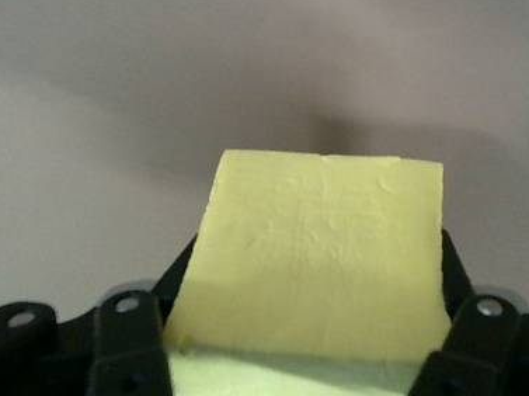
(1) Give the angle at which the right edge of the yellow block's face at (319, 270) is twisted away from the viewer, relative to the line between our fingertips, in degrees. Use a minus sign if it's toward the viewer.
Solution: 3
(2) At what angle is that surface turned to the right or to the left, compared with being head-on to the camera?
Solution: left by 1 degree
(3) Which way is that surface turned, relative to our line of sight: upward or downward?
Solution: up
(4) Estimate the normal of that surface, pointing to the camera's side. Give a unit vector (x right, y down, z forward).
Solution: x=-0.08, y=-0.61, z=-0.78
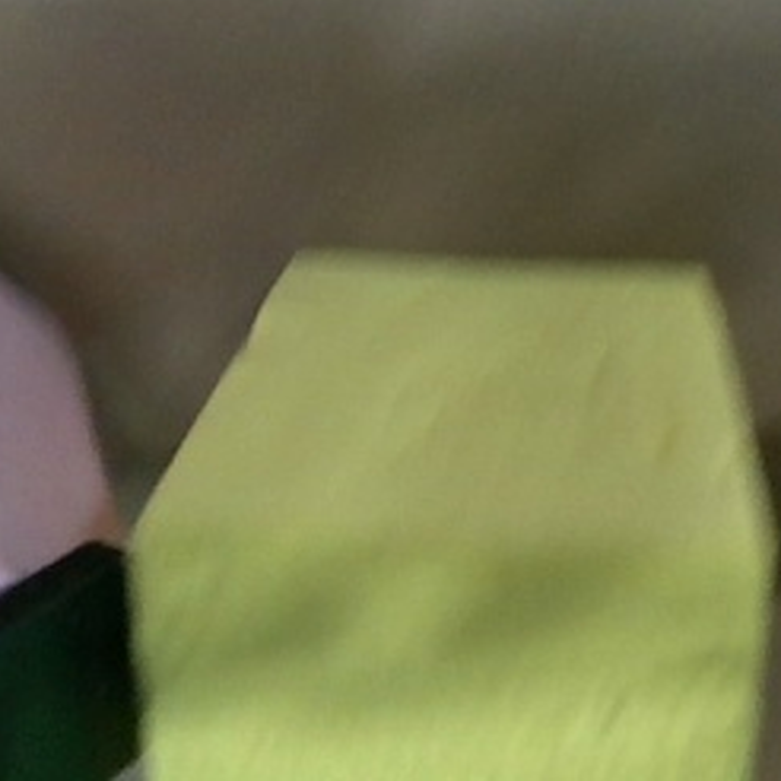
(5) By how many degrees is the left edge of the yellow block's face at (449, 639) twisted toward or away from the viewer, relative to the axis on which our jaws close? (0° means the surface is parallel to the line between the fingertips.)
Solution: away by 1 degree
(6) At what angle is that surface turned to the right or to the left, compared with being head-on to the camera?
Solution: left by 7 degrees
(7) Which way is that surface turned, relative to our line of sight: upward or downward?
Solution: down
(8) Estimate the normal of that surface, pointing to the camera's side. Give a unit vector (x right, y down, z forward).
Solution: x=-0.15, y=0.32, z=-0.93
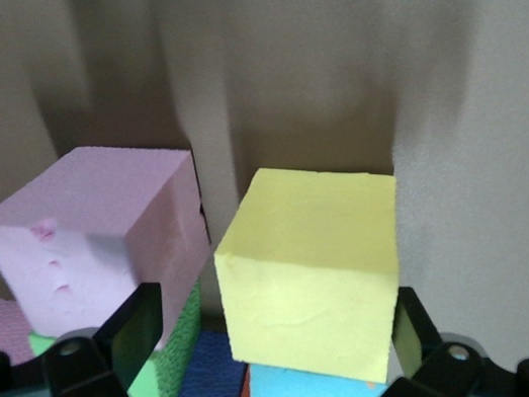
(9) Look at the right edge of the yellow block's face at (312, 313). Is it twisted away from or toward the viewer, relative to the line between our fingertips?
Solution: toward
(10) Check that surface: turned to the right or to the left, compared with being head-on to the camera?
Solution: left
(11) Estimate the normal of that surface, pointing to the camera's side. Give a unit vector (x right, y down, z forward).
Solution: x=-0.23, y=0.55, z=-0.81
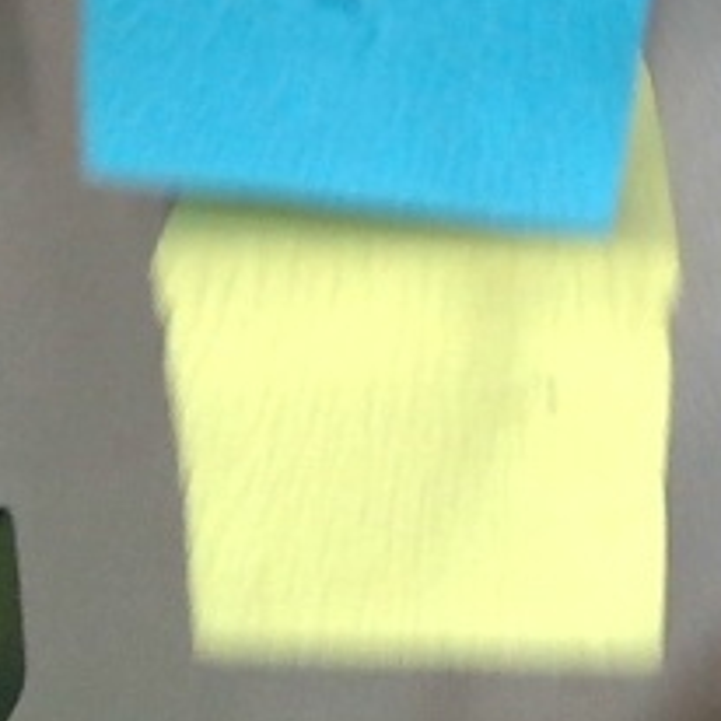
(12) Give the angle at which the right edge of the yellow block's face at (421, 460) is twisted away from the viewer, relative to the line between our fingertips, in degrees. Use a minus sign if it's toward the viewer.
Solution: -3
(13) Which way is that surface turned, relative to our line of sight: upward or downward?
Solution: down
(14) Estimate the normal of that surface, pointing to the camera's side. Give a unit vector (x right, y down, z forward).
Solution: x=-0.13, y=0.52, z=-0.85
